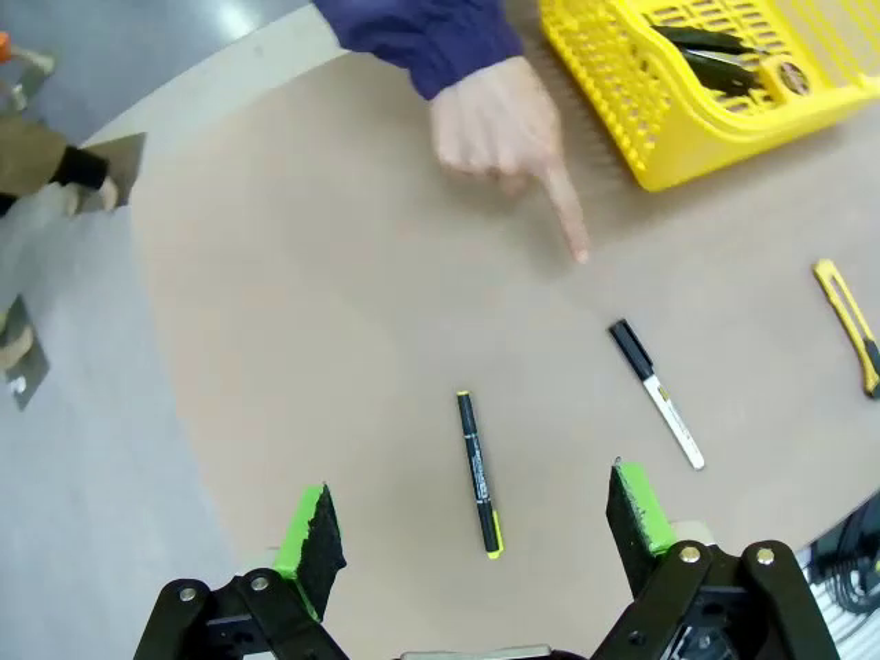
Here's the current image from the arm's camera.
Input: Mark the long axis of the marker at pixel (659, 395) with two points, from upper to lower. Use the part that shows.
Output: (615, 322) and (700, 469)
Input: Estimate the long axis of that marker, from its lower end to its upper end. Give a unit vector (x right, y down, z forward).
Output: x=-0.54, y=-0.84, z=0.11
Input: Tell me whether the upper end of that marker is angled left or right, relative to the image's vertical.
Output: Left.
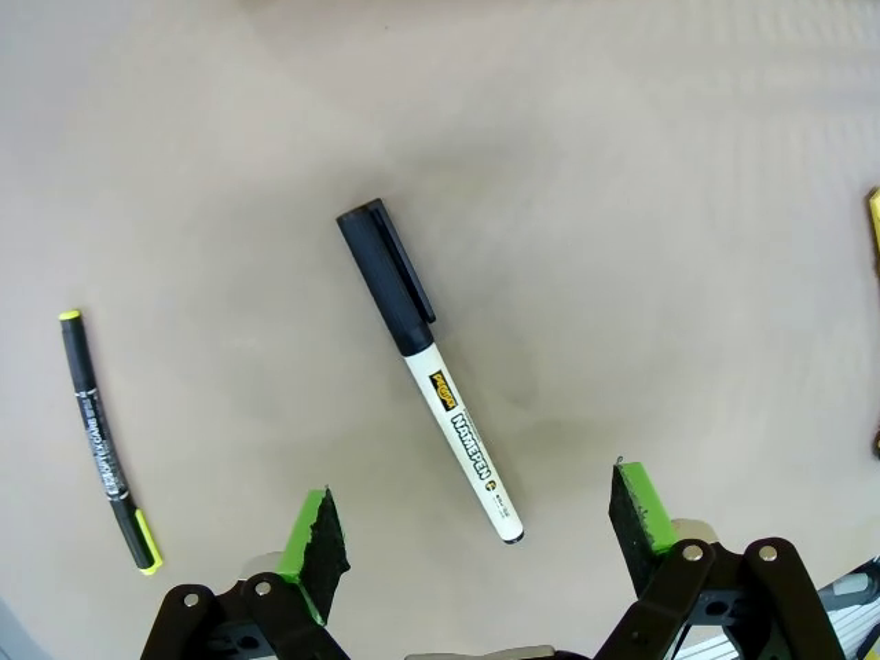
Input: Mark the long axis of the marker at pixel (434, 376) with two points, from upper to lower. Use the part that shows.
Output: (357, 208) and (513, 543)
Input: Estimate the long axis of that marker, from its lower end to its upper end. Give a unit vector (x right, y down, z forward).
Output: x=-0.40, y=-0.88, z=-0.25
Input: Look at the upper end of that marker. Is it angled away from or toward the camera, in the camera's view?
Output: Toward.
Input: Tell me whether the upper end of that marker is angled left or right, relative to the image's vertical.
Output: Left.
